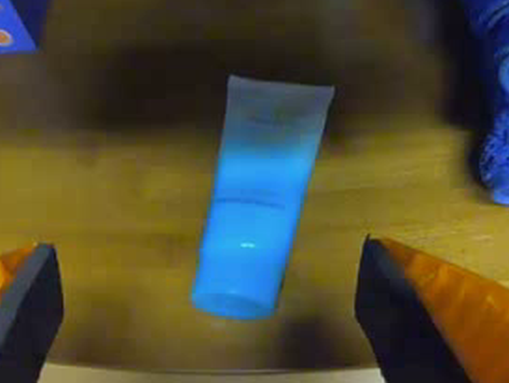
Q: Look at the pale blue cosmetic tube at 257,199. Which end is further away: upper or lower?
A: Upper
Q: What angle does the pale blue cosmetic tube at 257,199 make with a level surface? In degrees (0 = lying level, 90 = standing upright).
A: 7°
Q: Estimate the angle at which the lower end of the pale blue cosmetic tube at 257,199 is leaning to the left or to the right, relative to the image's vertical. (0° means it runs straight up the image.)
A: Left by 11°
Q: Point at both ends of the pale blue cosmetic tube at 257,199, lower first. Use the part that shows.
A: 233,317 and 279,80
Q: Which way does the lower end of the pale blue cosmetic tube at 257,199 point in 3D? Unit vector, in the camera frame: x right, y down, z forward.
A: x=-0.14, y=0.87, z=-0.48
